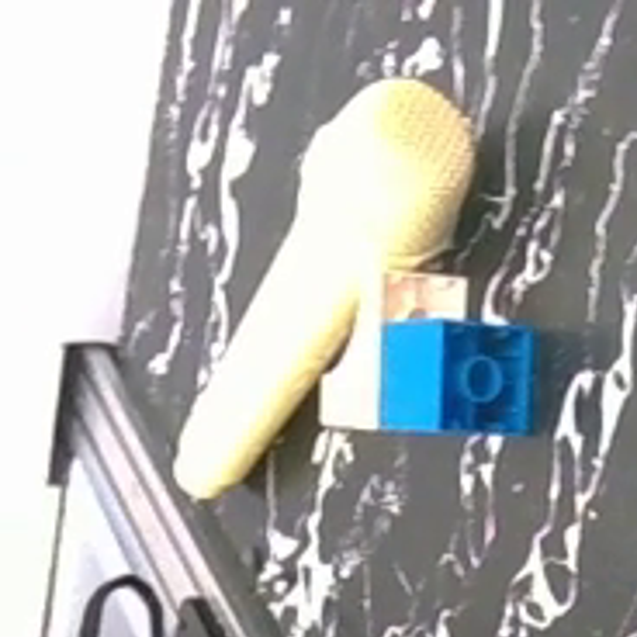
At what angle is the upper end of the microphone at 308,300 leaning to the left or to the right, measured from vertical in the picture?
Right by 31°
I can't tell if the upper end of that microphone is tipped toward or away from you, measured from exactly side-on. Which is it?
Toward
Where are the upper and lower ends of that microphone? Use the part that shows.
437,89 and 190,495
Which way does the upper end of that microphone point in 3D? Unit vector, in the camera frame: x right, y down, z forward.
(0.34, -0.50, -0.80)
